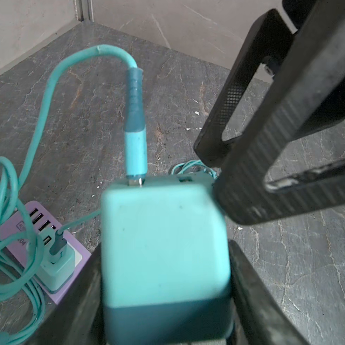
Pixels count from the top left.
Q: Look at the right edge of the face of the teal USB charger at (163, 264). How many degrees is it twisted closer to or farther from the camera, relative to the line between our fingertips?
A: 2° farther
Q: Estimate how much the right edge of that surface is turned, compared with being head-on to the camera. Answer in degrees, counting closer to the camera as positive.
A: -1
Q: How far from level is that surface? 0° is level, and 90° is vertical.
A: 36°
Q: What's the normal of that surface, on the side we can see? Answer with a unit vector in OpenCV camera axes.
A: (0.06, 0.06, -1.00)
